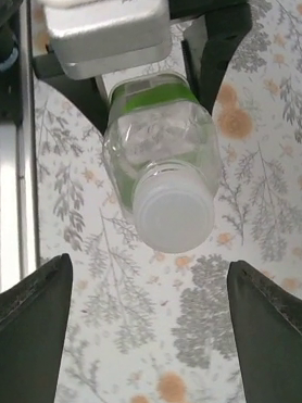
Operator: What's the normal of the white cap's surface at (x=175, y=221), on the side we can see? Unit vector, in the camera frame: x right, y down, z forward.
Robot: [0.08, 0.38, -0.92]
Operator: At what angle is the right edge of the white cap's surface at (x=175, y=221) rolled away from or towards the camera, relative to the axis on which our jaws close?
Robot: away by 6 degrees
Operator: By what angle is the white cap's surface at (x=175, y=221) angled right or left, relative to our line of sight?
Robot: right by 9 degrees
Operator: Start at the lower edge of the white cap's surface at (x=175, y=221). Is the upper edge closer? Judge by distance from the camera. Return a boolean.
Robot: true
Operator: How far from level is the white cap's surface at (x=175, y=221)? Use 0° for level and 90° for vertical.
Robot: 38 degrees
